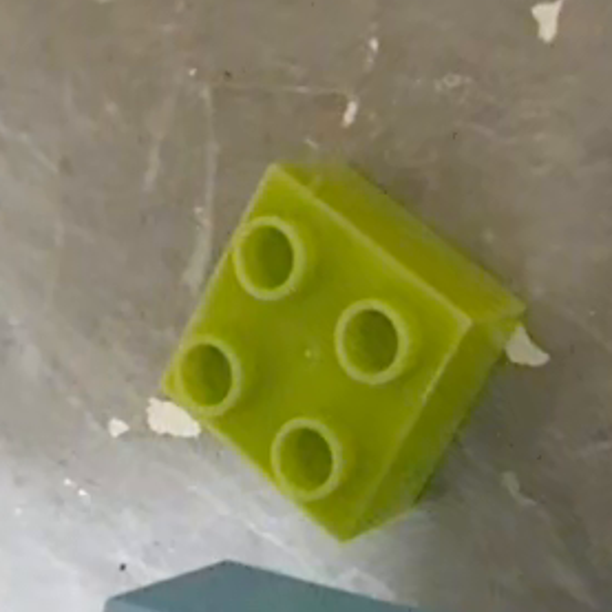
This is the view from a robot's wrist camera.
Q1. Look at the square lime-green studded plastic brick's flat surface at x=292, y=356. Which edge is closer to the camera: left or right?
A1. Right

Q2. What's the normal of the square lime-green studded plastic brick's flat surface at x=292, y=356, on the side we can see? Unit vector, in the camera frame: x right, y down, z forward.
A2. (-0.37, 0.04, -0.93)

